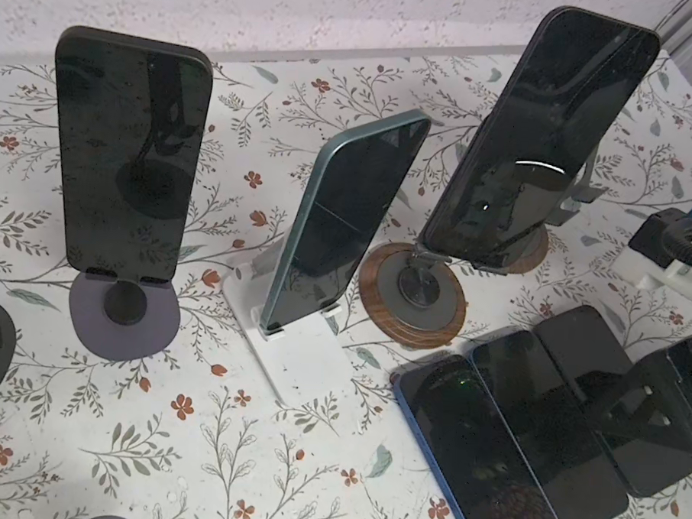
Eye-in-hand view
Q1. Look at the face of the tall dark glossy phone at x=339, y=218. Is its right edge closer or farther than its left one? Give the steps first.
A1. Normal (right, down, forward): x=0.59, y=0.69, z=-0.41
Result: farther

